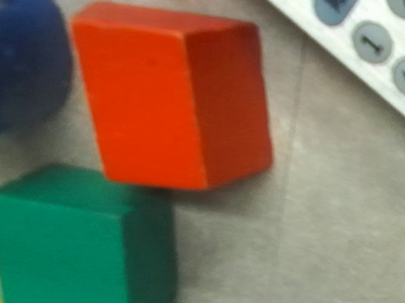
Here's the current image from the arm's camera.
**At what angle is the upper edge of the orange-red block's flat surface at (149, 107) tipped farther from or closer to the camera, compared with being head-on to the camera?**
16° closer.

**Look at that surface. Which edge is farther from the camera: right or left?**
Left.

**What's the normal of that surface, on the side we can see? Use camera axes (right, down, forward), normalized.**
[-0.35, 0.29, -0.89]

